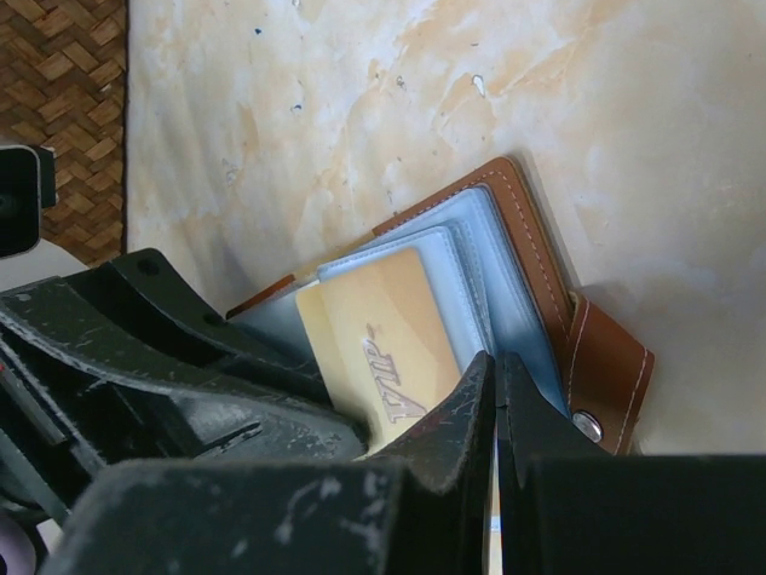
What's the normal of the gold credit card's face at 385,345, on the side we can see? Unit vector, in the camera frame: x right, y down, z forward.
[-0.63, 0.14, -0.76]
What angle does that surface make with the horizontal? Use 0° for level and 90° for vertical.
9°
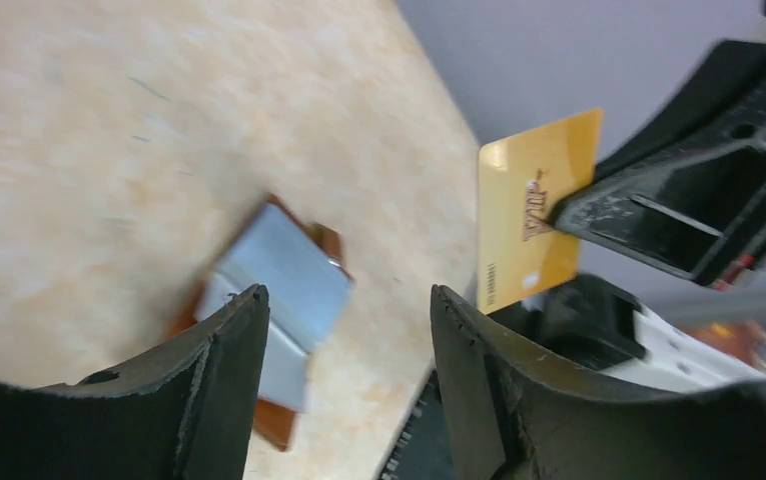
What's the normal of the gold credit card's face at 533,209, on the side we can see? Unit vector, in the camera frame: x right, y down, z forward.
[0.36, 0.51, -0.78]
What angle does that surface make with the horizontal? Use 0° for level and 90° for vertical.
50°
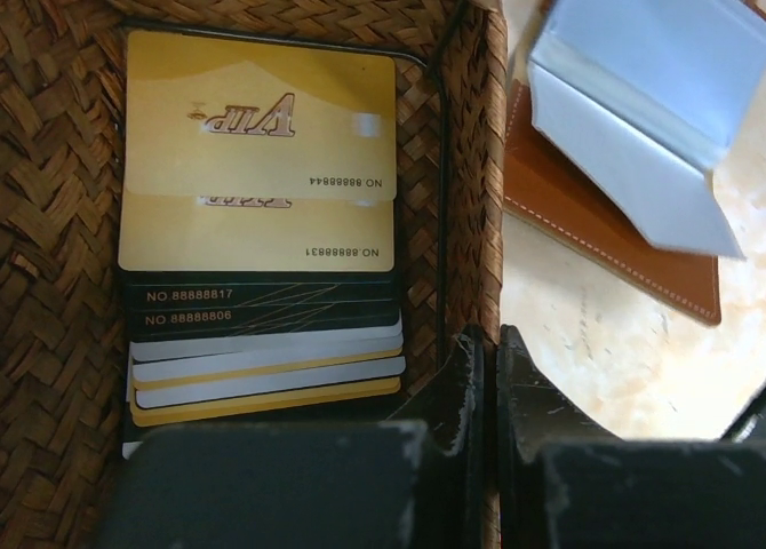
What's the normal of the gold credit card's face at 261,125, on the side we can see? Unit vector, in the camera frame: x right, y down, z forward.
[0.01, 0.02, -1.00]
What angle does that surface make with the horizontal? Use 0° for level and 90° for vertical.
4°
